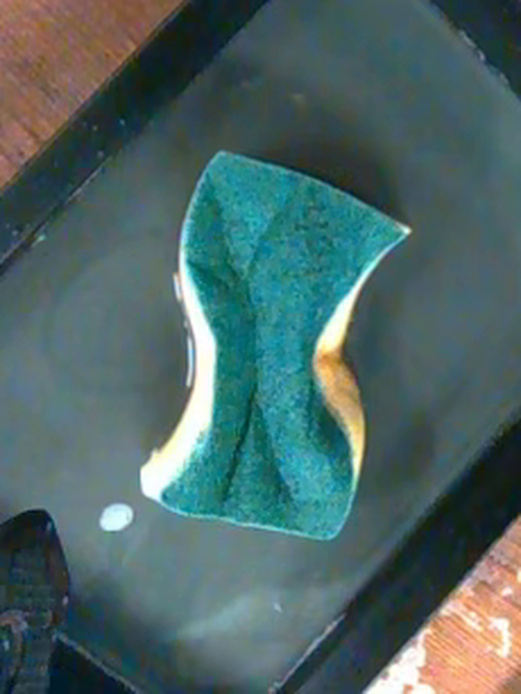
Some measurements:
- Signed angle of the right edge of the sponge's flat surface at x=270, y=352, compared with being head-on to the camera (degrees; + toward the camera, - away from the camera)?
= 1
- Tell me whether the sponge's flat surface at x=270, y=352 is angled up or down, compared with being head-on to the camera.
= Down
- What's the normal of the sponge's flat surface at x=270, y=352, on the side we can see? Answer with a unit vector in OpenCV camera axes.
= x=-0.03, y=0.16, z=-0.99
